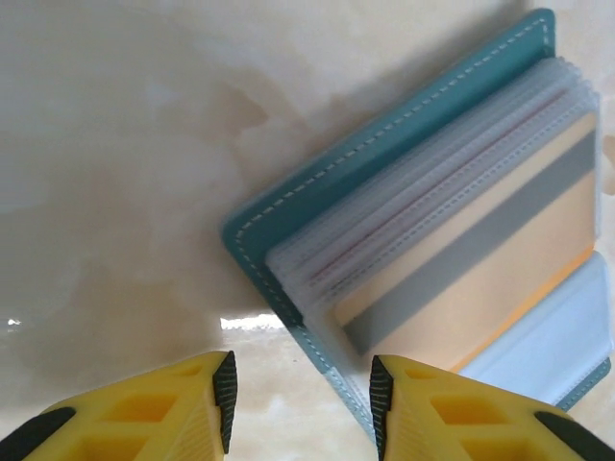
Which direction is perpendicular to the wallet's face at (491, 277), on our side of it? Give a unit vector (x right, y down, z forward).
[0.42, 0.34, -0.84]
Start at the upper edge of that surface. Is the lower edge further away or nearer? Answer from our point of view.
Further away.
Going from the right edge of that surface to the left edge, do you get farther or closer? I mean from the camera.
Closer.
